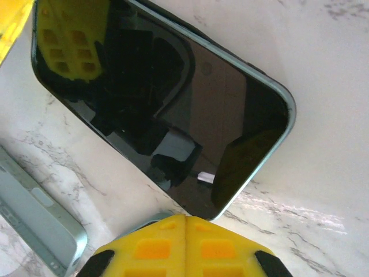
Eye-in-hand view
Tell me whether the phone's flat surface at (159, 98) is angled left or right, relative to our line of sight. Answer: Left.
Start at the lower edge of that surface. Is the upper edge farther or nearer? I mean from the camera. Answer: Nearer.
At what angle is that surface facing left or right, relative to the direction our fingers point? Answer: Left by 27 degrees.
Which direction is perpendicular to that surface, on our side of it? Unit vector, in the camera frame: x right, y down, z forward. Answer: (-0.46, 0.29, -0.84)
